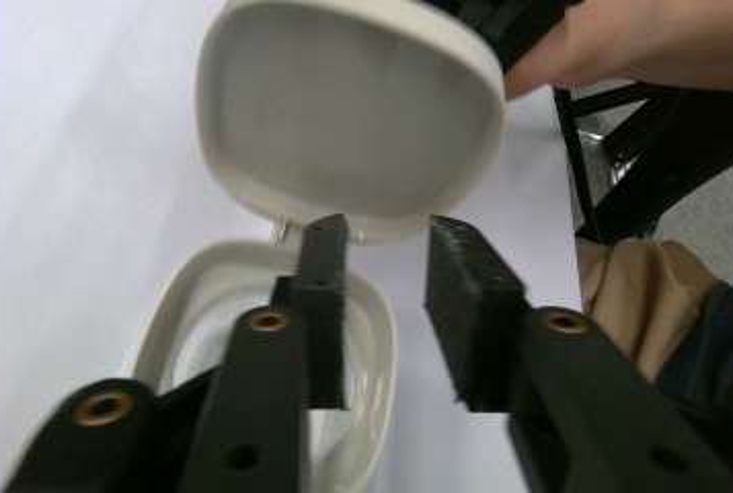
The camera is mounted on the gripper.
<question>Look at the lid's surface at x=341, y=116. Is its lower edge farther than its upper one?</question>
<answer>yes</answer>
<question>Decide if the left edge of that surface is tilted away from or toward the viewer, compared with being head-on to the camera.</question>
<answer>away</answer>
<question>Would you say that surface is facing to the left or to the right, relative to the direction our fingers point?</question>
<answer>left</answer>
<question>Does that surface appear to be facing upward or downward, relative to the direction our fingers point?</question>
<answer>down</answer>
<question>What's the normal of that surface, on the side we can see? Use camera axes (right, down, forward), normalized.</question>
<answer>x=-0.16, y=0.82, z=-0.56</answer>
